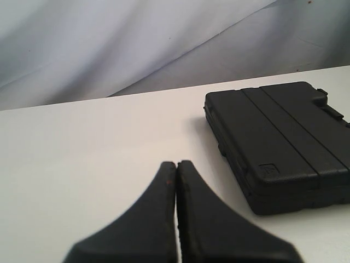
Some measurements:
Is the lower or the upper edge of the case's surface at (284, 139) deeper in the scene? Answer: Upper.
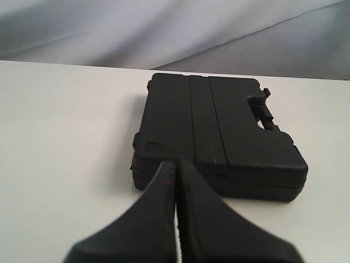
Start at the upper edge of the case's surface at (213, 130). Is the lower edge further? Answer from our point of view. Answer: No.
